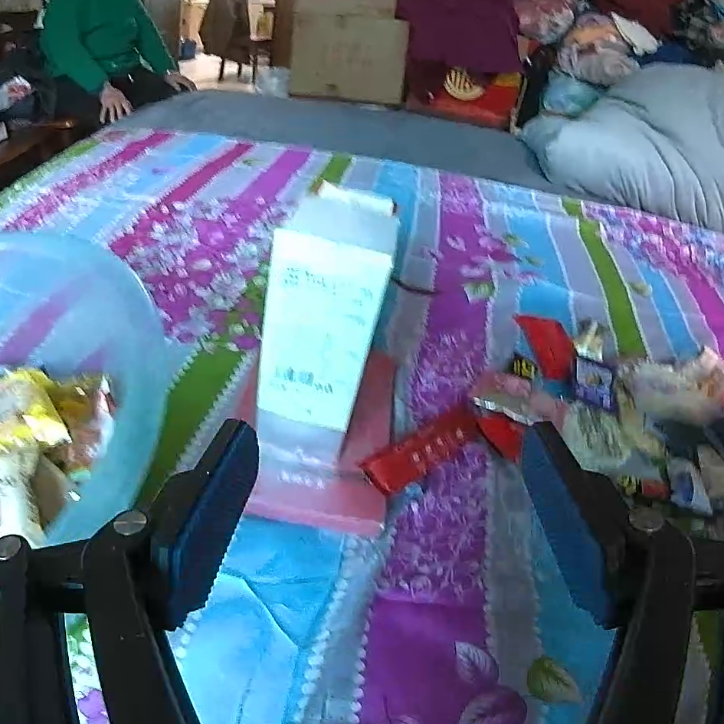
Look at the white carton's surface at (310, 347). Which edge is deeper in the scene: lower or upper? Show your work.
Normal (right, down, forward): [-0.12, 0.63, -0.77]
Result: Lower
